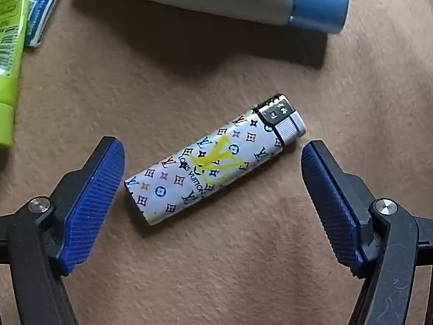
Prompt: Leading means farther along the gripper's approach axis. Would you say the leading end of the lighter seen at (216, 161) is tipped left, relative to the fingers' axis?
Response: Nope

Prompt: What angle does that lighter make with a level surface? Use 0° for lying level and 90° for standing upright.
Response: 1 deg

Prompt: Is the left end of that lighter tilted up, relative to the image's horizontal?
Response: Nope

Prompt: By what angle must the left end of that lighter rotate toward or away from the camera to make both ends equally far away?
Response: Turn it 8 deg away from the camera

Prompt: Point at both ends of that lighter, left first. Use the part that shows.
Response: (133, 206) and (297, 111)

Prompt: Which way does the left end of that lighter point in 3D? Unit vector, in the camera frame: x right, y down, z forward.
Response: [-0.85, 0.50, -0.12]

